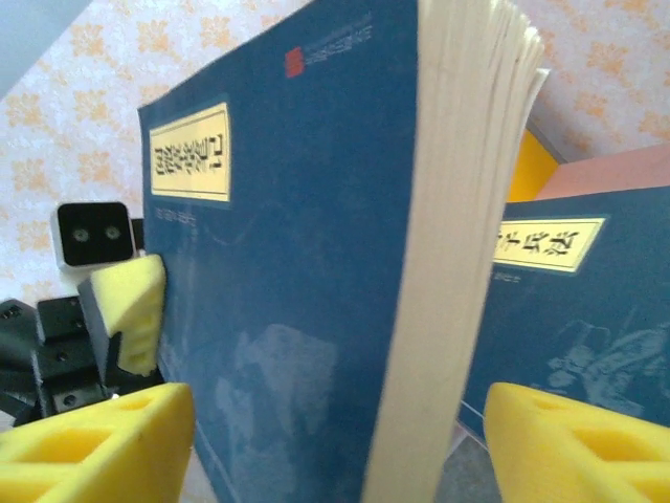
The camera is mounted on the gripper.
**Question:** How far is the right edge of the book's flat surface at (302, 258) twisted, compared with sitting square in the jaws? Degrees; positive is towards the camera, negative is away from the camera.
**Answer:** 53

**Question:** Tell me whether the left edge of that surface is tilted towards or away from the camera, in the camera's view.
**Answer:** Away from the camera

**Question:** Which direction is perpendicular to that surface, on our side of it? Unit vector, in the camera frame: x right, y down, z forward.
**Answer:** [-0.80, 0.07, -0.59]

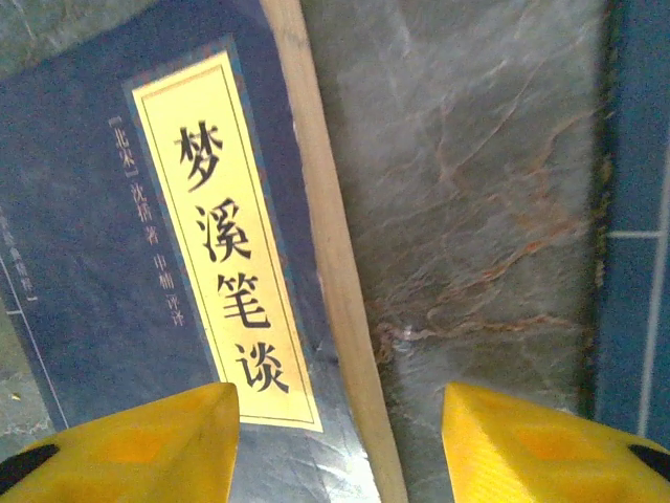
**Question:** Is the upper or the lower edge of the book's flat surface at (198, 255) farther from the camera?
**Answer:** The lower edge

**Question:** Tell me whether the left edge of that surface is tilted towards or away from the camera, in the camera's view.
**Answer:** Away from the camera

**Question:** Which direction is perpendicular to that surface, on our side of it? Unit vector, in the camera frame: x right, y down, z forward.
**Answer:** [-0.37, 0.29, -0.88]

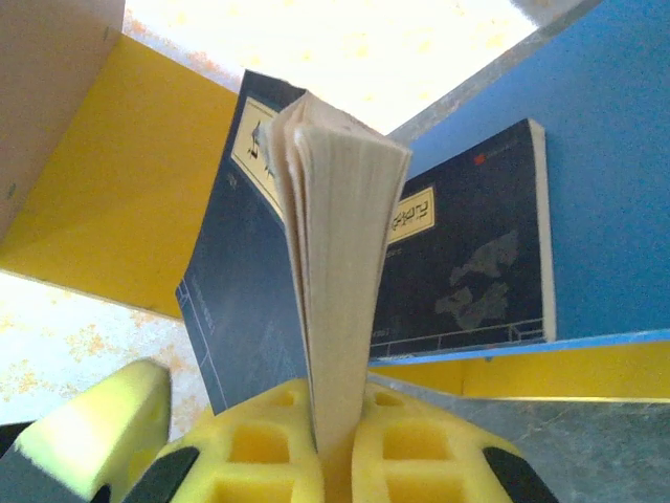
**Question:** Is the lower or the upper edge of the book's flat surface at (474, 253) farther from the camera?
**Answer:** The upper edge

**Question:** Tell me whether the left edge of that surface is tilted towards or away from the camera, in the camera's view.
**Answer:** Away from the camera

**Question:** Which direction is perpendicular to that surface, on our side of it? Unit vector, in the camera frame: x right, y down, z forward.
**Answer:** [-0.83, -0.31, -0.46]

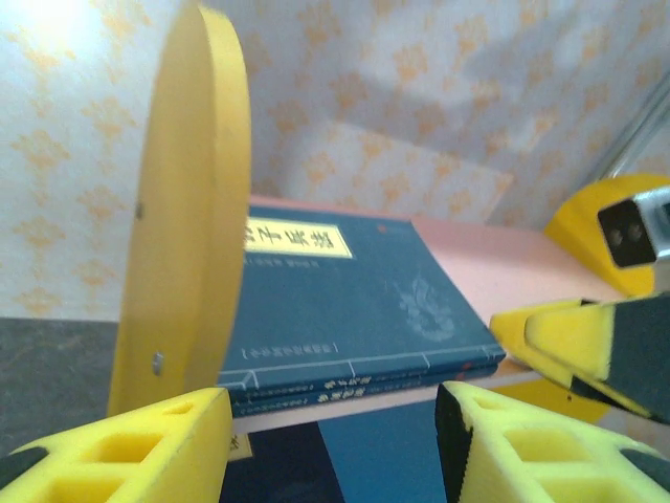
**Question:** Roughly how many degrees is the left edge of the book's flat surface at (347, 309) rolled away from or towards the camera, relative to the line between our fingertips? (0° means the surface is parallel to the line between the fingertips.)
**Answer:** Towards the camera by 23 degrees

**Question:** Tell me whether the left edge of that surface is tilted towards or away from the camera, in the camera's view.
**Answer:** Towards the camera

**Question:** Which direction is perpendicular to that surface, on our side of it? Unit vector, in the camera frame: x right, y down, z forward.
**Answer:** [0.37, -0.74, -0.57]

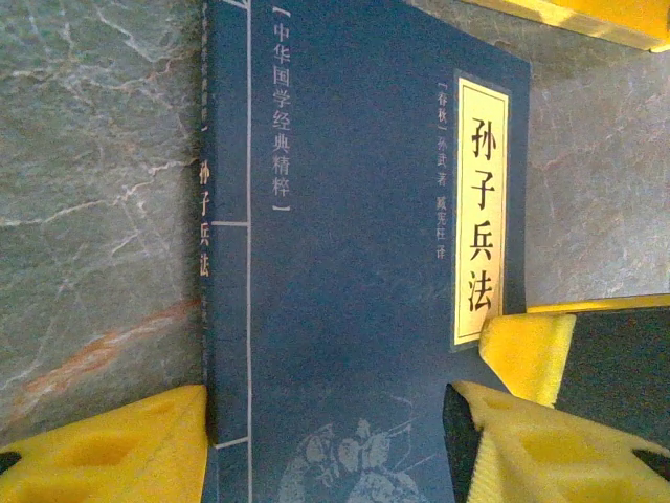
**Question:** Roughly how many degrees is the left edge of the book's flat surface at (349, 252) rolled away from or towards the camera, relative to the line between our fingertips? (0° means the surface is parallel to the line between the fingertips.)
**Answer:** Towards the camera by 38 degrees

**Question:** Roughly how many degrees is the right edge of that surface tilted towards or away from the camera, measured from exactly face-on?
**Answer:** Away from the camera by 39 degrees

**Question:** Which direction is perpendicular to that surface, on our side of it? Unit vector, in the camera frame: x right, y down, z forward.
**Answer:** [0.60, 0.02, -0.80]

